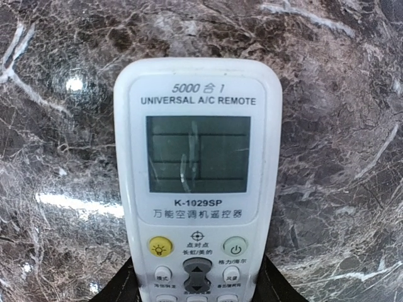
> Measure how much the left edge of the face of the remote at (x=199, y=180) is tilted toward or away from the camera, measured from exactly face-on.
toward by 1°
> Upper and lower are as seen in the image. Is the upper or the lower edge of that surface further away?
lower
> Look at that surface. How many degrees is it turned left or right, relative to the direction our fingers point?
0°
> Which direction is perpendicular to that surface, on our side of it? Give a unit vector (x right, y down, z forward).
[0.02, 0.24, -0.97]
